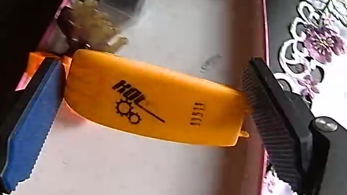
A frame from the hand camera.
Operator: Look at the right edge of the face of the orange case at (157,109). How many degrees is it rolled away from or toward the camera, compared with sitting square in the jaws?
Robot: 1 degree toward the camera
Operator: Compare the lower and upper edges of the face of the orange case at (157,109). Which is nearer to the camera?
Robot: the upper edge
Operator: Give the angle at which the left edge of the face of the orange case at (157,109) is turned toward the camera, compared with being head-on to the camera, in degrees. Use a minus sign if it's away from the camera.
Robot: 0
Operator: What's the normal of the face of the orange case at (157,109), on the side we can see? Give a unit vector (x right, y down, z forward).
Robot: x=0.05, y=0.15, z=-0.99
